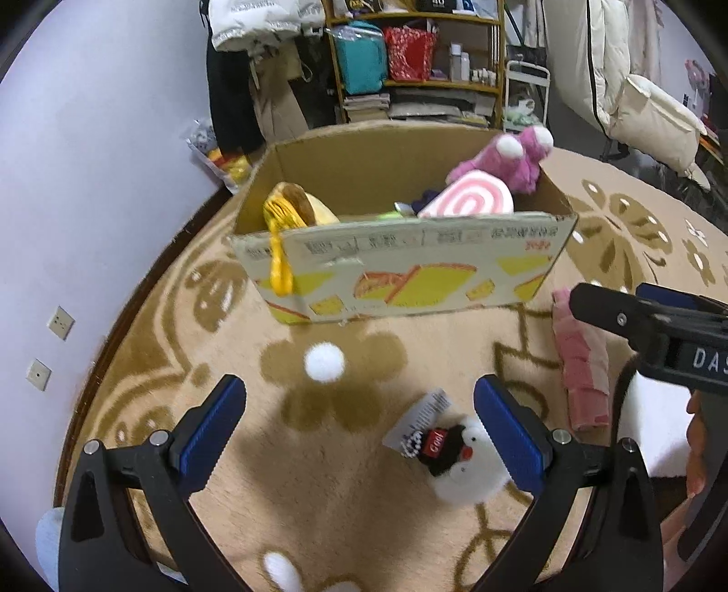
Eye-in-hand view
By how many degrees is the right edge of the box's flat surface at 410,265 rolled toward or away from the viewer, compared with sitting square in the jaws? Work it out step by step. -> Normal (right, down, forward): [0.06, 0.83, -0.56]
Line between the fingertips: [1.00, 0.01, 0.03]
Result: 3° away from the viewer
